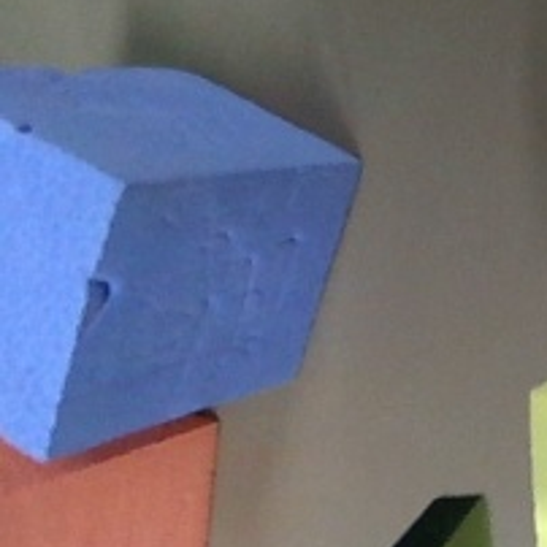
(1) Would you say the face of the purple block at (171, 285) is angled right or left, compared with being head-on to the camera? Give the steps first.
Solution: Normal (right, down, forward): x=0.63, y=0.41, z=-0.66
Result: Right.
